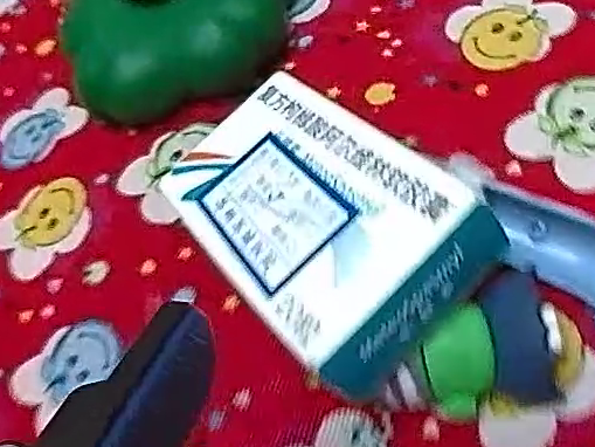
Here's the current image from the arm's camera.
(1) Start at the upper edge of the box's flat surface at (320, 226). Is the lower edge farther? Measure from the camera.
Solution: No
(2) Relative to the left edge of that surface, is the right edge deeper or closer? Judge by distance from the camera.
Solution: Closer
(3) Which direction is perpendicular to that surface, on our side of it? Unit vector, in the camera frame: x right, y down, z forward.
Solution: x=-0.49, y=-0.56, z=-0.67
